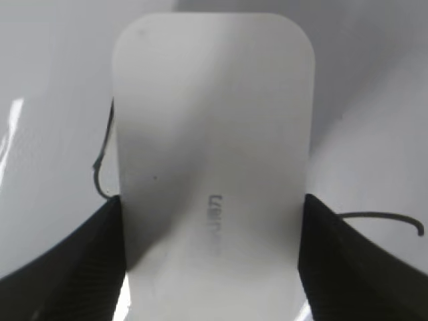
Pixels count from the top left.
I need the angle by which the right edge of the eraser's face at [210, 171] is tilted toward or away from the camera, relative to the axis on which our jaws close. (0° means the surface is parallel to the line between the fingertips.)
0 deg
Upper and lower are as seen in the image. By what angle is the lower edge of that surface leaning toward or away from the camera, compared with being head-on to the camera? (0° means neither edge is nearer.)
Away by 15 deg
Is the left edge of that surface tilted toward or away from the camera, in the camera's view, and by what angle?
Toward by 1 deg
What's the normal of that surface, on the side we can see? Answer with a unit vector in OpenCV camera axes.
[0.03, 0.23, -0.97]
